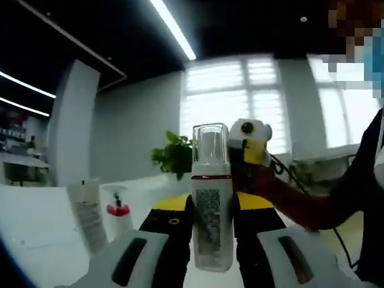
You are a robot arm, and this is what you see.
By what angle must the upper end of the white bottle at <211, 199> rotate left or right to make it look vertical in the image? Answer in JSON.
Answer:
{"turn": "right", "degrees": 2}
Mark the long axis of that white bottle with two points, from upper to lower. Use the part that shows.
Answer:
<209, 122> and <213, 272>
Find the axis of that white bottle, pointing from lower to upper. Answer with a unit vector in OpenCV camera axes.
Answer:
(0.00, -0.98, 0.21)
